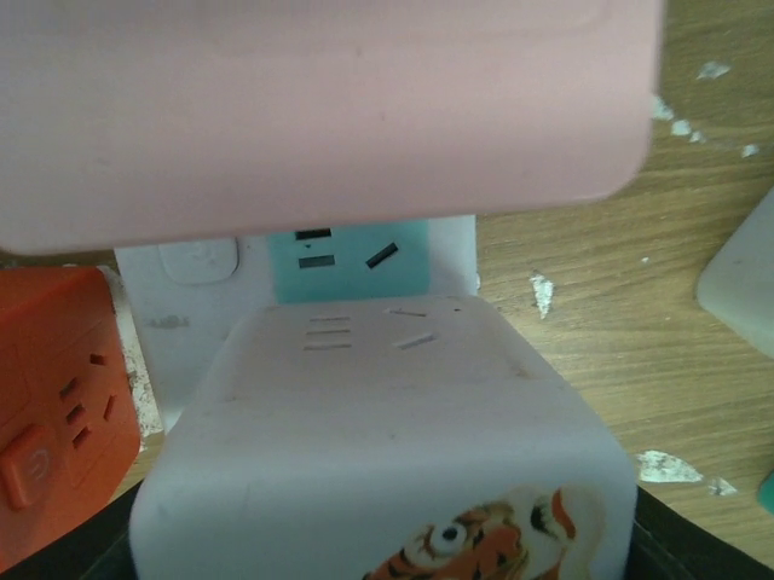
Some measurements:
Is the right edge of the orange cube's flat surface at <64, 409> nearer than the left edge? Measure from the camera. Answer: No
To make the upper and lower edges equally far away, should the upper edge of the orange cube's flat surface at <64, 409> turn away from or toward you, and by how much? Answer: Turn it 4° toward me
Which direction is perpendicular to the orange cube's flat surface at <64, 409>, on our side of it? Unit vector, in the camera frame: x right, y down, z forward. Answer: (0.99, -0.07, 0.11)
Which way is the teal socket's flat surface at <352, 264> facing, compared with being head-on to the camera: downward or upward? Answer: Down
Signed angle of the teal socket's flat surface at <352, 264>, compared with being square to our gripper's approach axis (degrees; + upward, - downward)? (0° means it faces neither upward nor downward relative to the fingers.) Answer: 7
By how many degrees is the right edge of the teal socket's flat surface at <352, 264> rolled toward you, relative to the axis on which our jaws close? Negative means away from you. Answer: -7
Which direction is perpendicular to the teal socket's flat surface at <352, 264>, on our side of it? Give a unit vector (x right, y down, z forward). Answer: (0.12, 0.30, -0.95)
